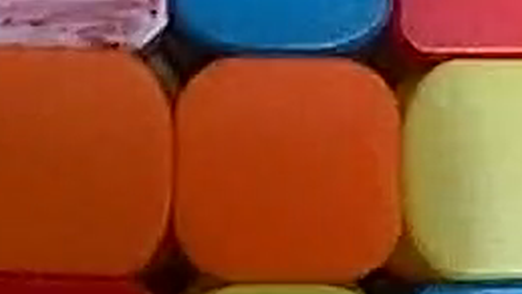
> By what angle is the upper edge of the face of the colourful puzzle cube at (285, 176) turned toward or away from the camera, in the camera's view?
4° away from the camera
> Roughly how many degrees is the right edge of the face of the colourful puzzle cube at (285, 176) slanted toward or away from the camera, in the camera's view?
4° away from the camera
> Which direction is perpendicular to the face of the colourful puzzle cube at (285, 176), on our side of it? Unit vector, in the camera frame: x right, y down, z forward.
[0.05, -0.09, -0.99]
